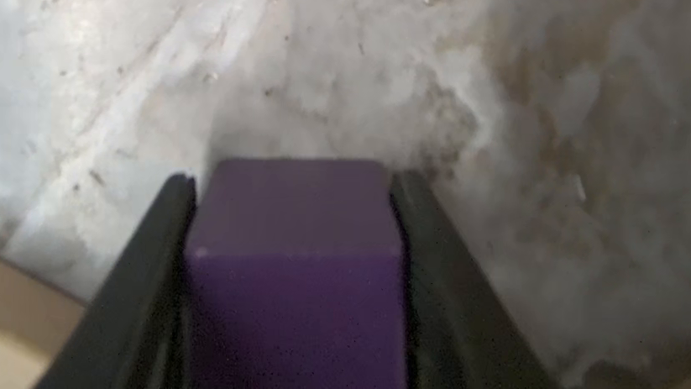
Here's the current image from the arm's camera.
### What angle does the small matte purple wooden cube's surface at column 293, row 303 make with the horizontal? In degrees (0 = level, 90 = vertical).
3°

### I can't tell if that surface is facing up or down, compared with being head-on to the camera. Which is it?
down

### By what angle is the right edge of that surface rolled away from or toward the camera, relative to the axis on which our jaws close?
away by 1°

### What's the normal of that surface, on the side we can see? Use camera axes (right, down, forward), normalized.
x=0.09, y=0.43, z=-0.90

